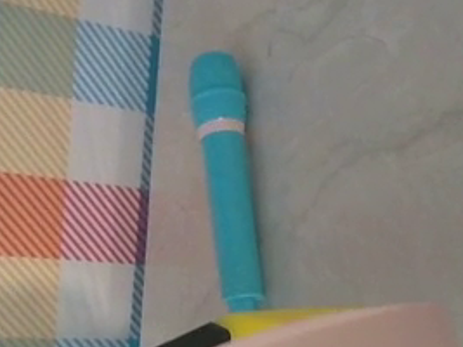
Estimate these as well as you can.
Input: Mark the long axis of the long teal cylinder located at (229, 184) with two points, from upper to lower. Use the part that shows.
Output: (209, 52) and (248, 310)
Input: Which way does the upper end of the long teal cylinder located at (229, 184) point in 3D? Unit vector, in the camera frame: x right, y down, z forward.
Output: (-0.15, -0.93, 0.34)
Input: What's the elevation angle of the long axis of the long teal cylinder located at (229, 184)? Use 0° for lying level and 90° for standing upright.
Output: 4°
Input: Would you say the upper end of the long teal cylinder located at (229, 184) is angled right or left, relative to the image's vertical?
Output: left
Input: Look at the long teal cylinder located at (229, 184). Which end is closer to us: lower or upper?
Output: lower
